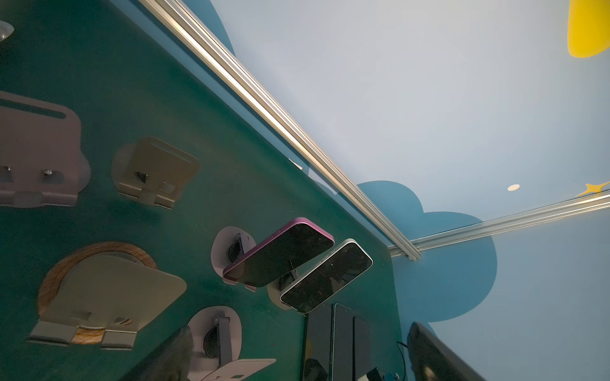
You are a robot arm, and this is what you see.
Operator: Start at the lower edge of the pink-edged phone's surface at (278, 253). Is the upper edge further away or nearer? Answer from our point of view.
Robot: Nearer.
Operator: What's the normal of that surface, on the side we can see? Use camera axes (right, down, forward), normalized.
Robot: (0.11, 0.67, -0.73)
